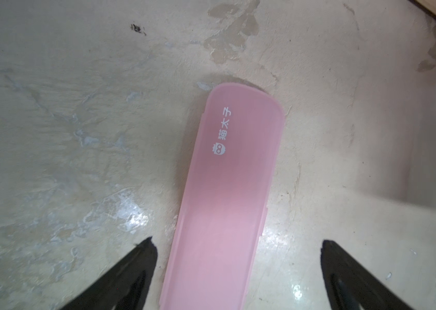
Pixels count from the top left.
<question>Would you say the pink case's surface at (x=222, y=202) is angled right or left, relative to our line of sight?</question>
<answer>Right.</answer>
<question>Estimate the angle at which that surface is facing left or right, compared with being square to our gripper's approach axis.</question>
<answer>15° right.</answer>
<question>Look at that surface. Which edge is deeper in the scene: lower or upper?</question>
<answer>Lower.</answer>
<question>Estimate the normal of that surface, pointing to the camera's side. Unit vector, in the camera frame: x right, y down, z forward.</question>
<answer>x=0.10, y=0.07, z=-0.99</answer>
